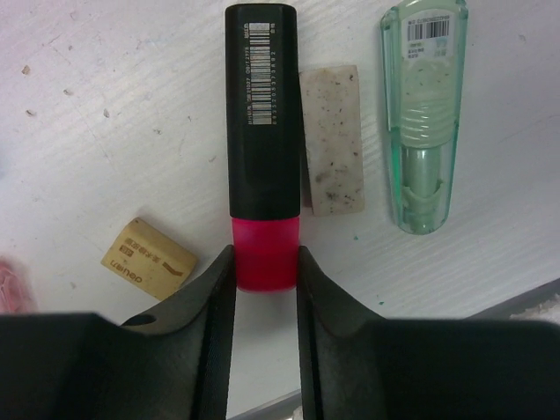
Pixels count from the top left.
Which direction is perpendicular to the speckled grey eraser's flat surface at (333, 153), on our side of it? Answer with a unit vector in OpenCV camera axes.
x=-0.08, y=0.36, z=-0.93
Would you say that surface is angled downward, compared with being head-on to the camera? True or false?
true
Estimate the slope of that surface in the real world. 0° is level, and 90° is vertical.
5 degrees
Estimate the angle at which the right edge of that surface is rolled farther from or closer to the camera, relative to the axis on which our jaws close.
closer by 5 degrees
